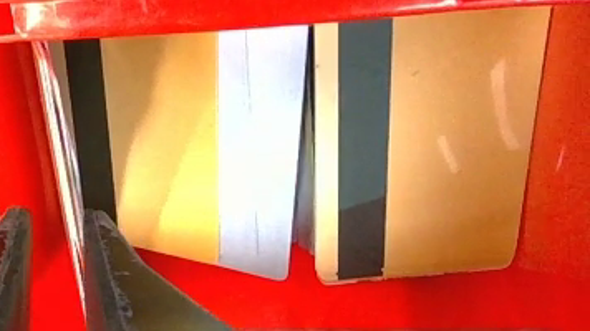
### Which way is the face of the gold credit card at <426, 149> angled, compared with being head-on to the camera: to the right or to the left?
right

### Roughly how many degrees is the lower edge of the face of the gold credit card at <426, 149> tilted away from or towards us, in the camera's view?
29° away

